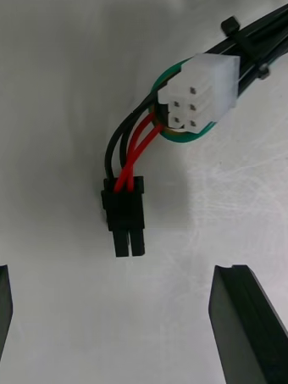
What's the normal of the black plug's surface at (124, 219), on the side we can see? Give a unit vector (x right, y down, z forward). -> x=0.07, y=0.45, z=-0.89
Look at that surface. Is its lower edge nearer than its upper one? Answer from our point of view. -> No.
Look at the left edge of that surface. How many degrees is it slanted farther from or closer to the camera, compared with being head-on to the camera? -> 1 degree closer.
